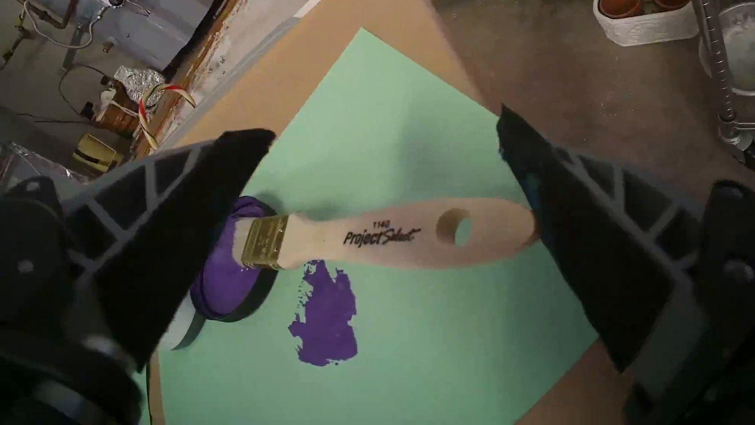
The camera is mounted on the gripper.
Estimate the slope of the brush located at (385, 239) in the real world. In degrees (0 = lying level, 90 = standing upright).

9 deg

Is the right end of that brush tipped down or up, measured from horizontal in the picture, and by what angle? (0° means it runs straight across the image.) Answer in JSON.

{"direction": "up", "degrees": 5}

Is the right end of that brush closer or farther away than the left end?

closer

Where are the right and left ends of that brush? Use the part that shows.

(536, 221) and (232, 247)

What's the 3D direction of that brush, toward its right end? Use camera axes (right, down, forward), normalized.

[0.84, -0.10, -0.54]

